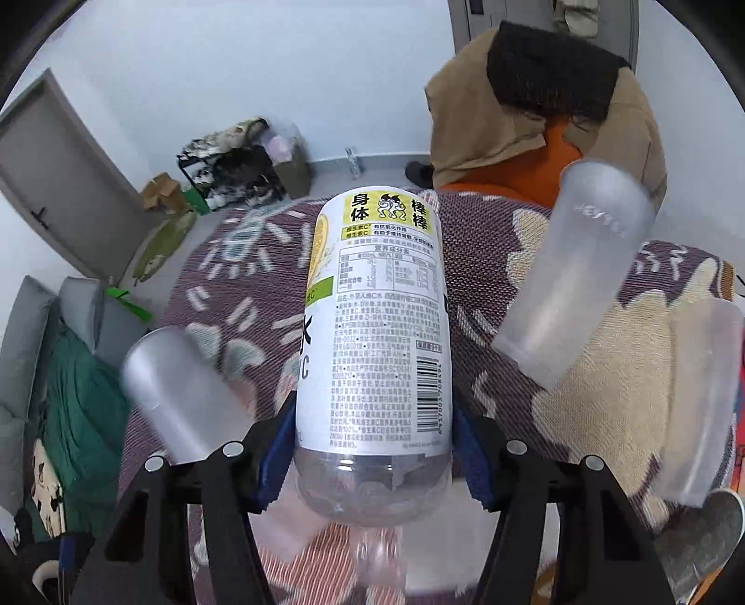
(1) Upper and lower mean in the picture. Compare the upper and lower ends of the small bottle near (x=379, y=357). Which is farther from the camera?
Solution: The upper end.
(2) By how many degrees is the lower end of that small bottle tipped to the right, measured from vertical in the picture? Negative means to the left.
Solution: 1
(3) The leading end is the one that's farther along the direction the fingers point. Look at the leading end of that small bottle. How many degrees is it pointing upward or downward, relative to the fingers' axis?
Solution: 58 deg upward.
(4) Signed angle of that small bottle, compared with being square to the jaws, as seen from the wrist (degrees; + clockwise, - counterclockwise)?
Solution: -1
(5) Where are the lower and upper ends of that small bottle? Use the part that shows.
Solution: (x=382, y=526) and (x=374, y=186)
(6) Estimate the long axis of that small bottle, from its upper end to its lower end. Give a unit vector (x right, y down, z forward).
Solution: x=0.02, y=0.93, z=-0.36
